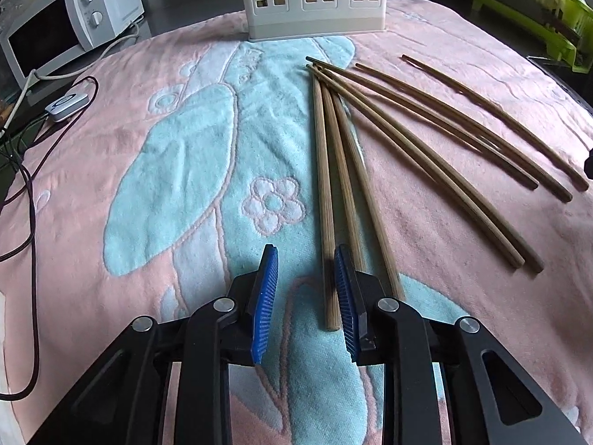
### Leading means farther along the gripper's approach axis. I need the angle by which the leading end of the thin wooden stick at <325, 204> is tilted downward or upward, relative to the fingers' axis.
38 degrees upward.

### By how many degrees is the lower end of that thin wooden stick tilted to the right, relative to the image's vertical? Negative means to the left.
3

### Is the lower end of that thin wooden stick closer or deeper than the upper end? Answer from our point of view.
Closer.

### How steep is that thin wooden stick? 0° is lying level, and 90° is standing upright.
2 degrees.

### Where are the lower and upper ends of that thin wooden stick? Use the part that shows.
<331, 330> and <316, 77>

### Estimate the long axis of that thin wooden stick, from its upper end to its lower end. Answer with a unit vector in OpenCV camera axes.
(-0.01, 0.88, -0.48)

